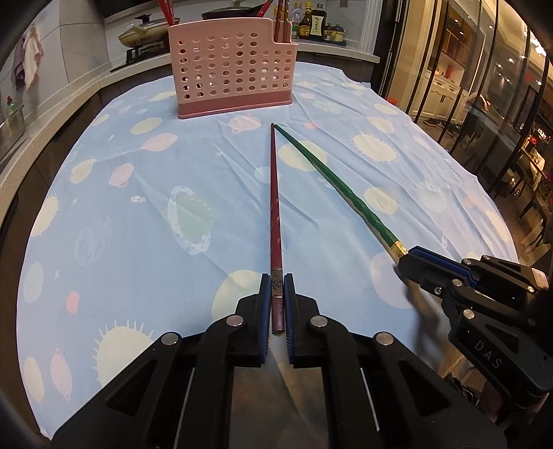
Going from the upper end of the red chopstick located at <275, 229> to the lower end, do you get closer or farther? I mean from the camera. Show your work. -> Ends: lower <278, 335>; upper <272, 123>
Axis, upper to lower (right, down, forward): [0.03, 0.78, -0.63]
Result: closer
